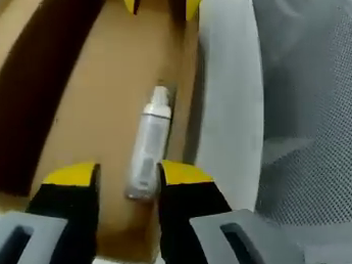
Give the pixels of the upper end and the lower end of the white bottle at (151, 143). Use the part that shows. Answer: (164, 86) and (136, 199)
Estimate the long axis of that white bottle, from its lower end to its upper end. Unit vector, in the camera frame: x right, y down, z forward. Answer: (0.18, -0.94, 0.28)
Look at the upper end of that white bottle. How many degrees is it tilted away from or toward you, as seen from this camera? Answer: 13° away from me
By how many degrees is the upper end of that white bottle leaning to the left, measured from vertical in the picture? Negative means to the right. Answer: -14
